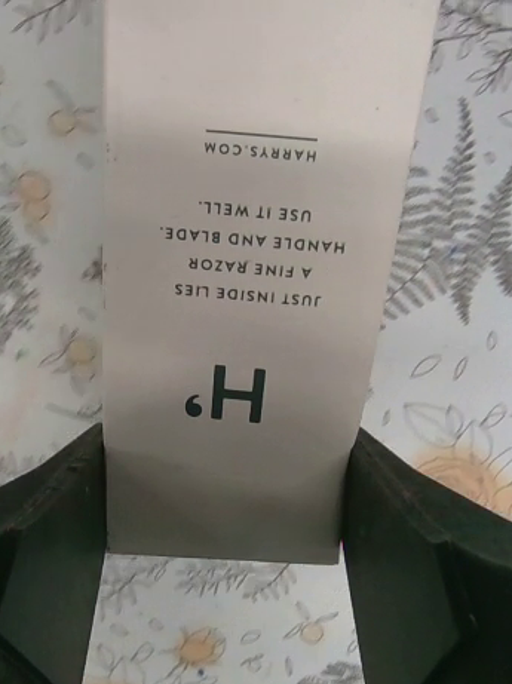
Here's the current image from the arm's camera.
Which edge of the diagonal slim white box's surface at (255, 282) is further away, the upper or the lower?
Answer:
lower
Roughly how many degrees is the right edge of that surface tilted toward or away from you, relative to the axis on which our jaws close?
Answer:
toward by 1°
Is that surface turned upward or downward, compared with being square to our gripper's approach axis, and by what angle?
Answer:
up by 31°
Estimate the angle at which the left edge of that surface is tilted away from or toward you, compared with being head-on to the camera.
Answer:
toward by 1°
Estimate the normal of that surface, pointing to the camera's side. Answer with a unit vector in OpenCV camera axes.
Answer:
[0.01, 0.29, -0.96]
